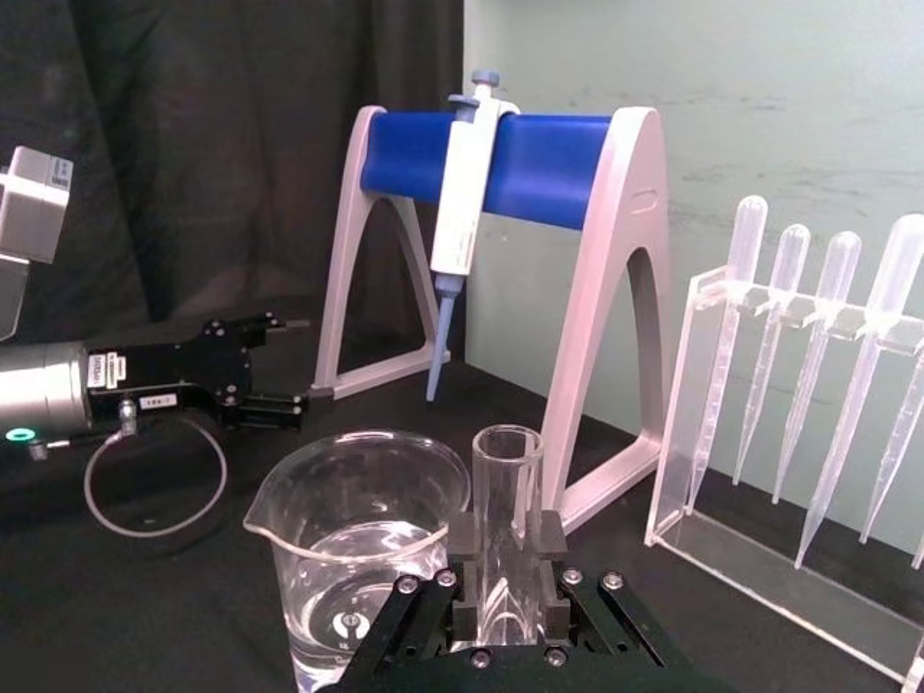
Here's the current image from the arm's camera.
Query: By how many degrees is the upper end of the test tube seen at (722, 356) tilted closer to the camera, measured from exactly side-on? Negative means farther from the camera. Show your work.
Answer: Ends: upper (756, 195); lower (689, 512)
Axis, lower to upper (right, down, forward): [0.01, -0.92, -0.40]
Result: 24
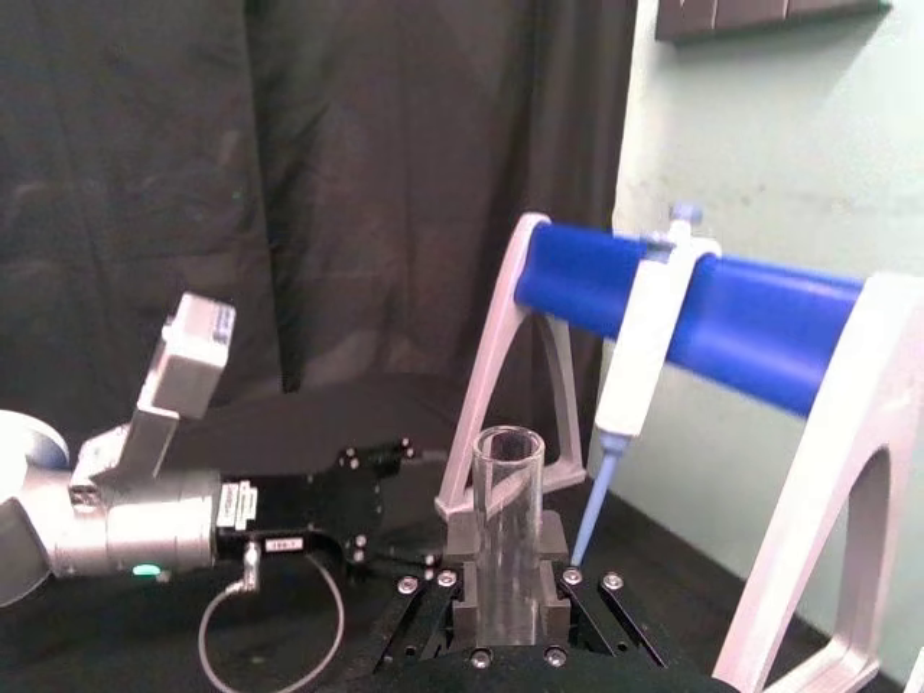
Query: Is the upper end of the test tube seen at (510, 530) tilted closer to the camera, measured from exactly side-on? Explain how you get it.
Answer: Ends: upper (514, 426); lower (507, 646)
Axis, lower to upper (right, down, forward): [0.01, -0.98, -0.20]
Result: Yep.
